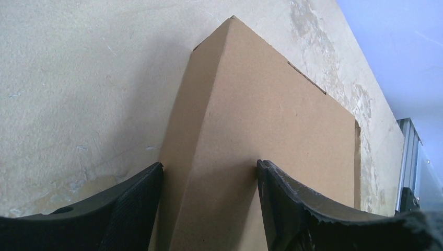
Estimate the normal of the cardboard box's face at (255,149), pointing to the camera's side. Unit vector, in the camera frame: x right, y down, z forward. [0.57, -0.15, -0.81]
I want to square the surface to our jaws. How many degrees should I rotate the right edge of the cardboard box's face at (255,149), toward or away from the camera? Turn it toward the camera by 35 deg
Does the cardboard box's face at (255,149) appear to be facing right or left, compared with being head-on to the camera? Right
